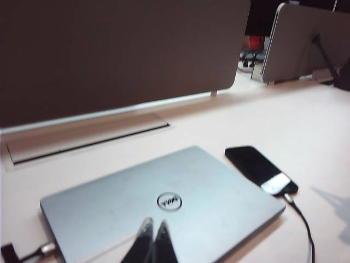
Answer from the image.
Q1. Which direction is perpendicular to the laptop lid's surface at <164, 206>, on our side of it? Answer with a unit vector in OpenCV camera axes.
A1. x=0.09, y=-0.89, z=-0.45

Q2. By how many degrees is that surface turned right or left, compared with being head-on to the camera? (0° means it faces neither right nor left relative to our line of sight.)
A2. 6 deg right.

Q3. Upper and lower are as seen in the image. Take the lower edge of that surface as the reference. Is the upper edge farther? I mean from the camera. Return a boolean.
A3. True

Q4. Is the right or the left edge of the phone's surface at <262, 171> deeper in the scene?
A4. Right.

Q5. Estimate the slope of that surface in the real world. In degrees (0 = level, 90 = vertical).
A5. 1 deg.

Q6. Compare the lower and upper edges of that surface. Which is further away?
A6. Upper.

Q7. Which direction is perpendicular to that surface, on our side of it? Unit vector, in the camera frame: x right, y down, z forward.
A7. x=0.09, y=-0.88, z=-0.46

